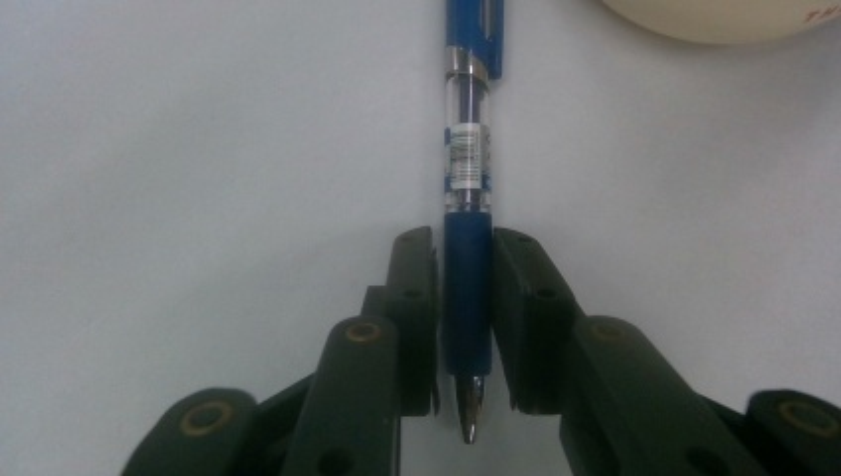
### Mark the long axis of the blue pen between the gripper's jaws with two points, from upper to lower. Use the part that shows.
x=469, y=0 and x=466, y=441

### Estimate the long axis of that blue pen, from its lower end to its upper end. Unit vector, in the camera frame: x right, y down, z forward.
(0.02, -0.99, 0.12)

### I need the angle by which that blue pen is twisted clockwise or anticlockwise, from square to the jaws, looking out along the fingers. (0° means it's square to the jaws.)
clockwise by 1 degree

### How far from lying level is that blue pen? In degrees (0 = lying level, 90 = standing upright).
1 degree

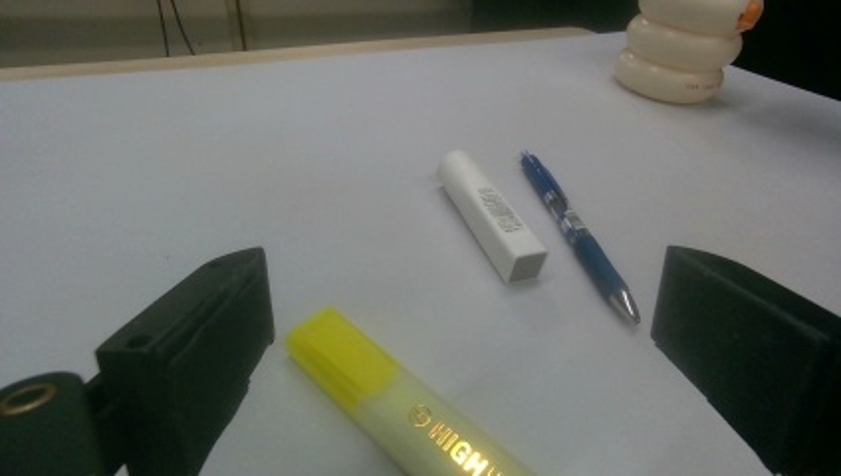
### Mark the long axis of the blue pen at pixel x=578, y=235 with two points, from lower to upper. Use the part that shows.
x=636, y=323 and x=524, y=153

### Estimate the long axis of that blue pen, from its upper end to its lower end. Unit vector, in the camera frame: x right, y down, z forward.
(0.15, 0.64, -0.75)

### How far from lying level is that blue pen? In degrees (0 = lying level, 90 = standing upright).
1 degree

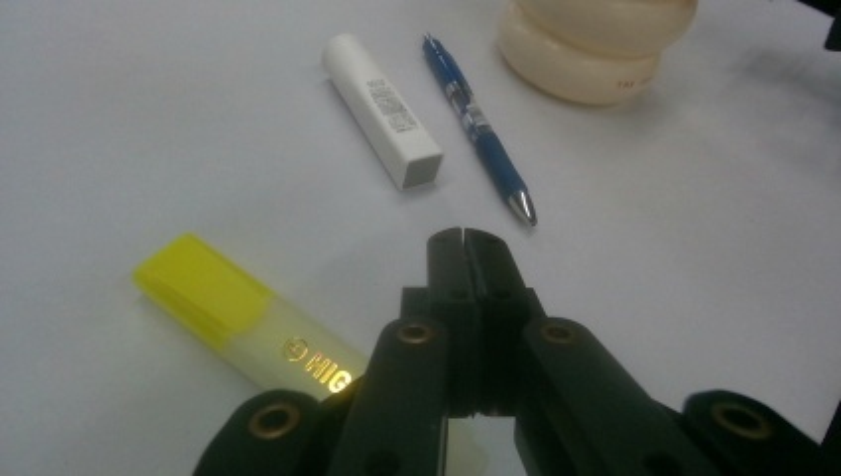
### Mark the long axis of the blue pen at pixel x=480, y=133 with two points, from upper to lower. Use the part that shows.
x=425, y=35 and x=532, y=226

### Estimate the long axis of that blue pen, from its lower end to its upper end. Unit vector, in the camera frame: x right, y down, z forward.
(-0.29, -0.79, 0.54)

